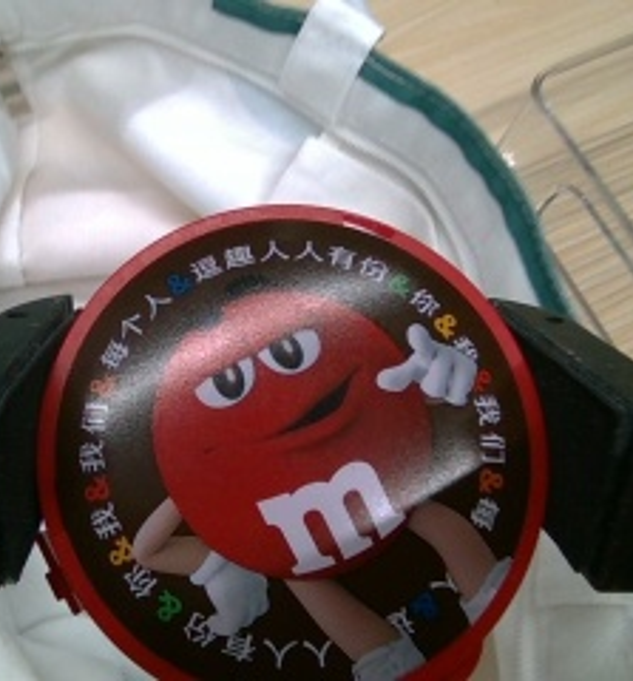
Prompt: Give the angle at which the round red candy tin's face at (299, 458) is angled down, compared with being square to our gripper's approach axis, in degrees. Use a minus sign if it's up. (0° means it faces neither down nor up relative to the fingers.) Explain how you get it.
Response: Normal (right, down, forward): [0.13, -0.17, -0.98]
Fingers: [-0.12, -0.32, 0.94]
Result: -28

